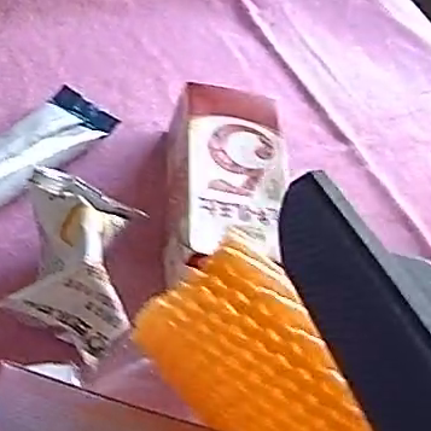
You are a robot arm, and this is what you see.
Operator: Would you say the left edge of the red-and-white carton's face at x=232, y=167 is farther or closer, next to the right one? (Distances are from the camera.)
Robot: closer
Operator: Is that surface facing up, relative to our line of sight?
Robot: yes
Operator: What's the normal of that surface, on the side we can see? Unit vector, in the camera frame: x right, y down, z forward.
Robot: x=0.34, y=-0.59, z=-0.74
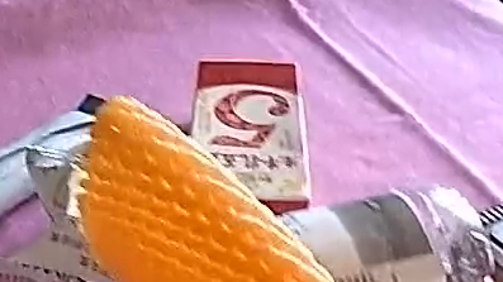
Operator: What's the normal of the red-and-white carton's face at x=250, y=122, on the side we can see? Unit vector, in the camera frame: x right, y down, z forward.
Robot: x=0.06, y=-0.79, z=-0.61
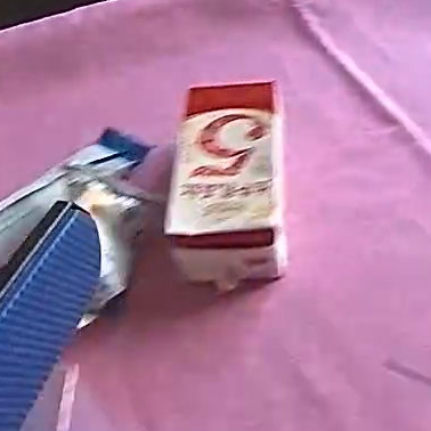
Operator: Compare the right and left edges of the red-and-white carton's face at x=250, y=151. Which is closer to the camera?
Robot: the right edge
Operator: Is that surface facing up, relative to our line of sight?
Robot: yes
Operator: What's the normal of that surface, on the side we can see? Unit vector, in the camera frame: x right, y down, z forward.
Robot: x=-0.15, y=-0.66, z=-0.74
